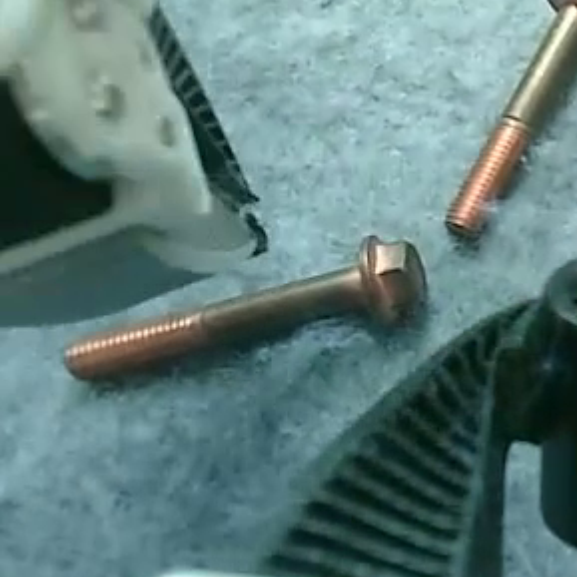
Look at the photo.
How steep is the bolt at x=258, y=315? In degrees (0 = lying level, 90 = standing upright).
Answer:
7 deg
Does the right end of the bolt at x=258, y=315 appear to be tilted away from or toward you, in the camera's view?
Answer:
toward
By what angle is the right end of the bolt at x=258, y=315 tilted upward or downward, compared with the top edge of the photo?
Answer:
15 deg up
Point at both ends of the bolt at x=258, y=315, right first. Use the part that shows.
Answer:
x=424, y=270 and x=65, y=368
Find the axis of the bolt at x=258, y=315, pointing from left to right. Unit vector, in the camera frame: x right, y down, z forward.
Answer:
(0.89, -0.24, -0.39)
